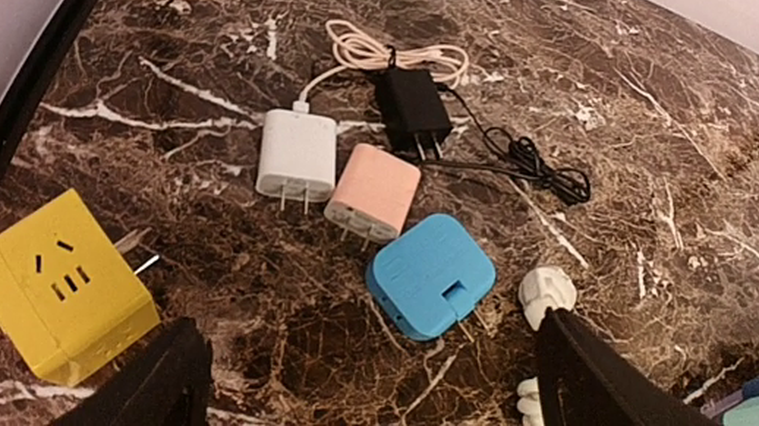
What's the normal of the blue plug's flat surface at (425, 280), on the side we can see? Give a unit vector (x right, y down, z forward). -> x=0.34, y=-0.39, z=-0.86
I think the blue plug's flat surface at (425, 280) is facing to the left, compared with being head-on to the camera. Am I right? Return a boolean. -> false
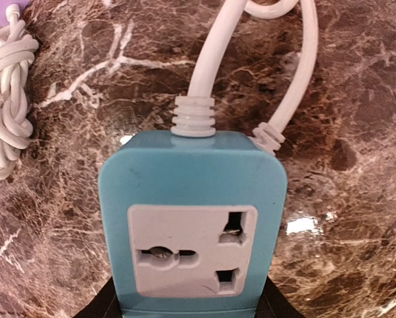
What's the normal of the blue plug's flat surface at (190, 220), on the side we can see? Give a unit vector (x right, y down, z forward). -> x=0.05, y=0.19, z=-0.98
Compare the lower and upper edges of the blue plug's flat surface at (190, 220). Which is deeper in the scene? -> lower
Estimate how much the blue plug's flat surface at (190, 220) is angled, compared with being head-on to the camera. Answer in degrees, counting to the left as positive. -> -1
